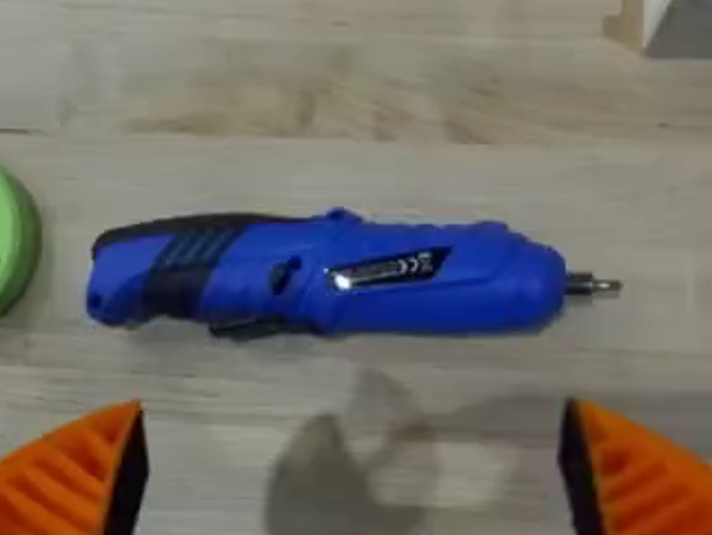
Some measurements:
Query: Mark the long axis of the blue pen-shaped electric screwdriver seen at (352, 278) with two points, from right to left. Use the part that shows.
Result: (619, 291) and (87, 266)
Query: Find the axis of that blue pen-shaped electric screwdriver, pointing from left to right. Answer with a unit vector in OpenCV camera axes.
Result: [0.99, 0.05, -0.13]
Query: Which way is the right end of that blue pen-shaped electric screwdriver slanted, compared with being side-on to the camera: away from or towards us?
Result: Towards us
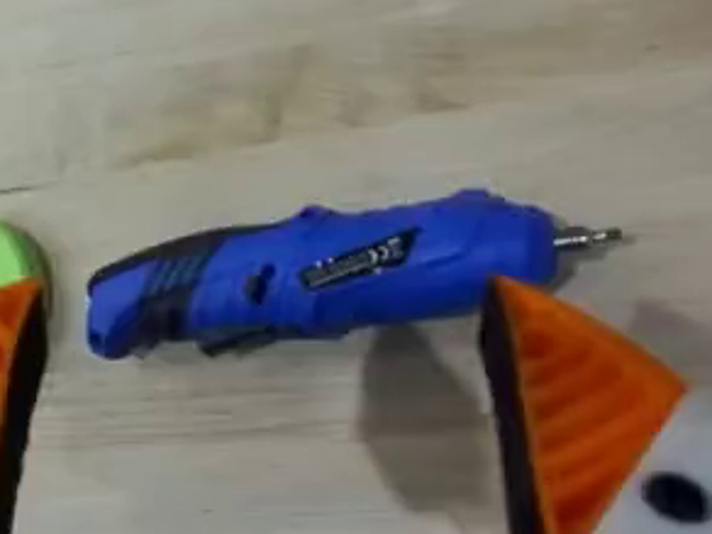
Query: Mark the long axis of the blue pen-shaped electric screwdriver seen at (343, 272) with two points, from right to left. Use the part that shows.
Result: (620, 231) and (84, 311)
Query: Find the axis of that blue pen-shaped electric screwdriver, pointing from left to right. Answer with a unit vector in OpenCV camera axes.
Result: [0.95, -0.15, -0.28]
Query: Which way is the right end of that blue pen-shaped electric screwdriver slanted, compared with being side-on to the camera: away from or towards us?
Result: Towards us
